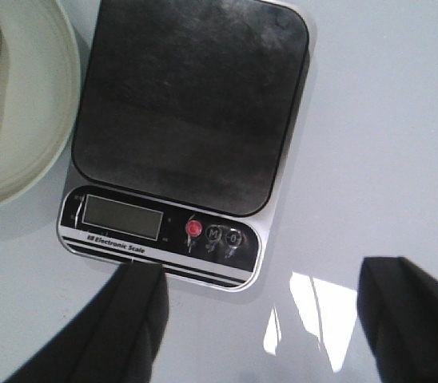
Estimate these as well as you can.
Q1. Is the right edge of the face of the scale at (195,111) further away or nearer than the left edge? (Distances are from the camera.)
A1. nearer

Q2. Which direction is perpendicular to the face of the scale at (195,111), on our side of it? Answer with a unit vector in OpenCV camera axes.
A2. (-0.09, 0.08, -0.99)

